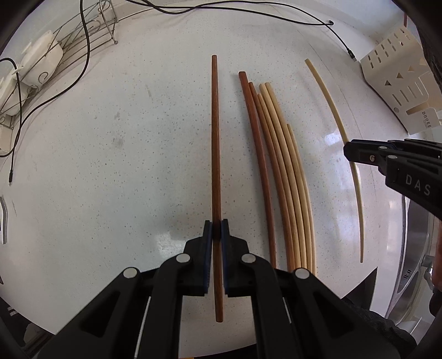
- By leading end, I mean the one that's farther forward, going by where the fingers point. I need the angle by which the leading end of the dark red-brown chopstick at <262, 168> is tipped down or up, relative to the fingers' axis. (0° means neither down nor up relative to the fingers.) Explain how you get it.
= Ends: upper <241, 71>; lower <273, 268>
Axis, lower to upper (right, down, forward): [-0.14, -0.99, 0.07]
Fingers: [-0.02, -0.23, 0.97]
Result: 72 degrees up
